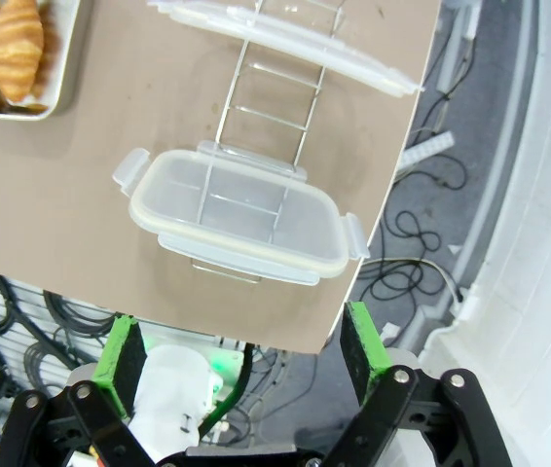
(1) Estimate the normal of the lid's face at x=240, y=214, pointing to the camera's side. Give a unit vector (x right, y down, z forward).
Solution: x=0.32, y=-0.80, z=-0.51
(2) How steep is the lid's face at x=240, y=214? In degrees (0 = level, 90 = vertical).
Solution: 76 degrees
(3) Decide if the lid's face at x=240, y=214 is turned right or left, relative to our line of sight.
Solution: right
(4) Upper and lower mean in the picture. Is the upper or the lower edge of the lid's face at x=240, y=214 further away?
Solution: upper
